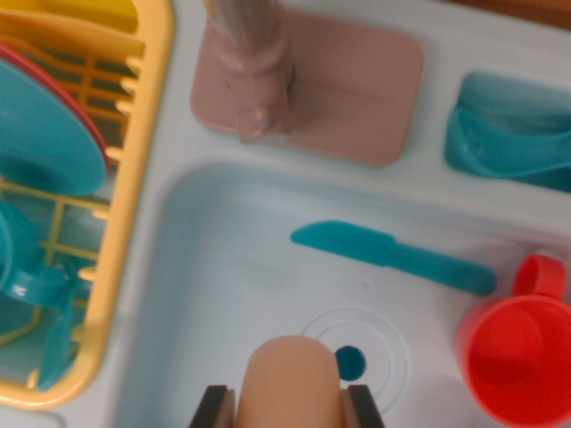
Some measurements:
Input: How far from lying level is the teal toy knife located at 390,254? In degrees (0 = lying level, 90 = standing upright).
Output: 0°
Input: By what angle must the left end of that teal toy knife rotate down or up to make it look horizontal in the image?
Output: turn it 17° down
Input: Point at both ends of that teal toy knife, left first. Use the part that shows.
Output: 294,224 and 495,285
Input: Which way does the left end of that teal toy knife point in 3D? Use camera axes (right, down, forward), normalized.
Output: (-0.96, -0.29, 0.06)
